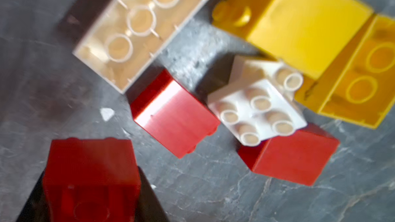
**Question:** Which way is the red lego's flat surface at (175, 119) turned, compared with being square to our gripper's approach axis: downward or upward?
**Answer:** up

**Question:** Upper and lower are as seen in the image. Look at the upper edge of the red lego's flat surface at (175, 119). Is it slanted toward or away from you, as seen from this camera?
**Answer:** toward

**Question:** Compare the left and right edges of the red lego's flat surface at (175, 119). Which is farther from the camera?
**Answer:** right

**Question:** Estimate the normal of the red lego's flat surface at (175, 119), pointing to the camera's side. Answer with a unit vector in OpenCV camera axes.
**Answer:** x=0.35, y=0.49, z=-0.80

